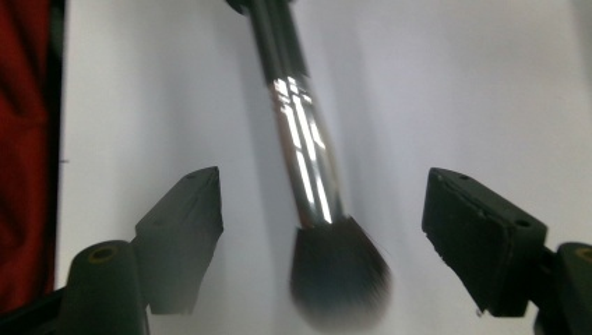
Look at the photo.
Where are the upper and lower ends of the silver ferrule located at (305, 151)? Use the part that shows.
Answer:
(285, 76) and (325, 224)
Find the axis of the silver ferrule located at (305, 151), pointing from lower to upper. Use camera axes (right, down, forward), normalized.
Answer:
x=-0.25, y=-0.96, z=0.09
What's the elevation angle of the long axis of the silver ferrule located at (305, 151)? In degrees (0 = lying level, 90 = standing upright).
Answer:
0 deg
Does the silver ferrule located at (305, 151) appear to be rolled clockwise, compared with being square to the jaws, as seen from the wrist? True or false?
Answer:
false
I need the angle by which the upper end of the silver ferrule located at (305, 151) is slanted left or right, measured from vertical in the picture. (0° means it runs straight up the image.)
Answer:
15 deg left
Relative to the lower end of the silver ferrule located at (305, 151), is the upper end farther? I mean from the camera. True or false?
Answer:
true
